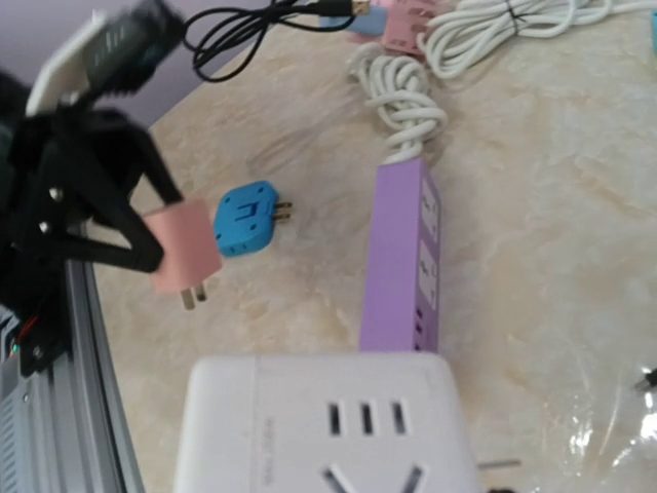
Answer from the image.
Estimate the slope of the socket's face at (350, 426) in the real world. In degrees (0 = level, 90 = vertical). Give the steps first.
Normal (right, down, forward): [0.10, -0.82, -0.57]
Up: [-0.45, -0.54, -0.72]
Result: 37°
